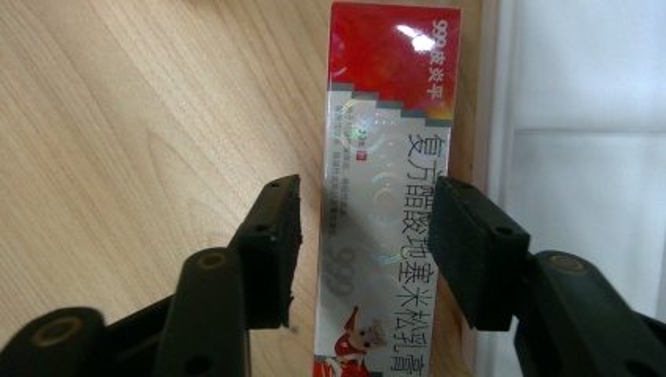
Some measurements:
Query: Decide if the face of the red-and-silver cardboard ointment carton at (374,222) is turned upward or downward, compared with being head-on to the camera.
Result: down
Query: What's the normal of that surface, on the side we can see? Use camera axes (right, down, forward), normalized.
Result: x=-0.04, y=0.13, z=-0.99
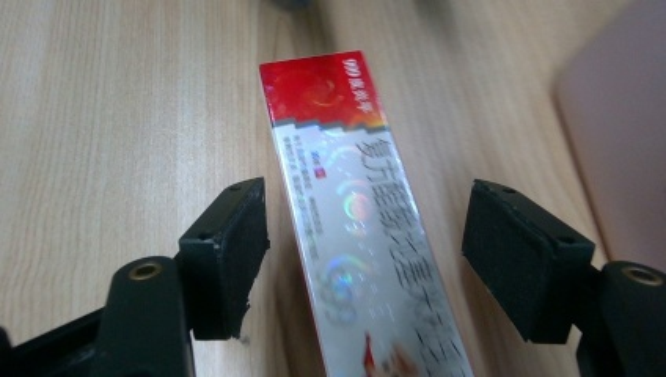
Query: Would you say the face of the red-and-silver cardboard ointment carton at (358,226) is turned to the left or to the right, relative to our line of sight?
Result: right
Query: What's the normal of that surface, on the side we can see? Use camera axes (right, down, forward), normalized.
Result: x=0.08, y=-0.33, z=-0.94
